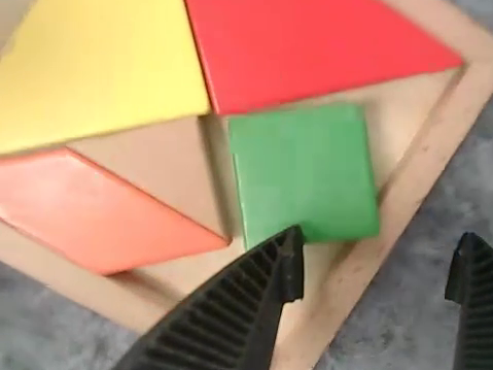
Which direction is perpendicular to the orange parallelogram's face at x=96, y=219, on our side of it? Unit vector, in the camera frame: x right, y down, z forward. x=-0.08, y=0.19, z=-0.98
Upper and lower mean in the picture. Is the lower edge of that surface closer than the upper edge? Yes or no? No
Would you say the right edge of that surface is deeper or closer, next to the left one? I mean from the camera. Closer
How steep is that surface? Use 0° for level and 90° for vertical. 2 degrees
